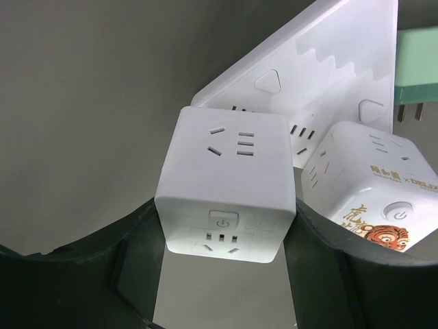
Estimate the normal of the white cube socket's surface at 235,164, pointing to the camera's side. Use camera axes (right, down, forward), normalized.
(0.02, -0.66, -0.75)
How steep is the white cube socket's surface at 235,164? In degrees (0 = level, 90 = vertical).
69 degrees
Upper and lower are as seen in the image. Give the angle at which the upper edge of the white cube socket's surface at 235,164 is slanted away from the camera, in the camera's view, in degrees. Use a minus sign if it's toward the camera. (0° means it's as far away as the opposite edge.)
42
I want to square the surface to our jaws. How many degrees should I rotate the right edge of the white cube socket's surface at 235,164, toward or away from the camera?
Turn it toward the camera by 3 degrees
